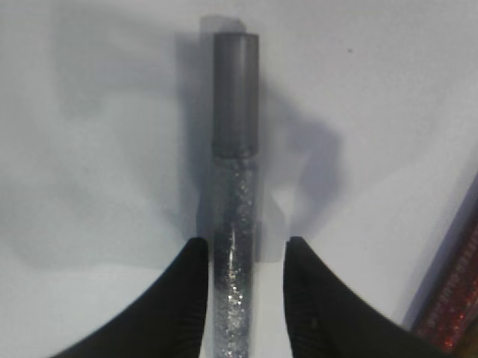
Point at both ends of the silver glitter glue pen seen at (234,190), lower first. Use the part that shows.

(230,357) and (237,33)

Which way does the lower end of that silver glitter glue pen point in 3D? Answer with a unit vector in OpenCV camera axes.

(-0.02, 0.95, 0.30)

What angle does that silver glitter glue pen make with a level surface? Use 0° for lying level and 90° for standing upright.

6°

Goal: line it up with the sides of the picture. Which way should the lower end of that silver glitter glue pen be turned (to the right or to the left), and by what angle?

turn it right by 1°

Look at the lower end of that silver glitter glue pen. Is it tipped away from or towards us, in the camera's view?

away

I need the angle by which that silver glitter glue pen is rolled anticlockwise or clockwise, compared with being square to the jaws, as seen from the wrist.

clockwise by 1°

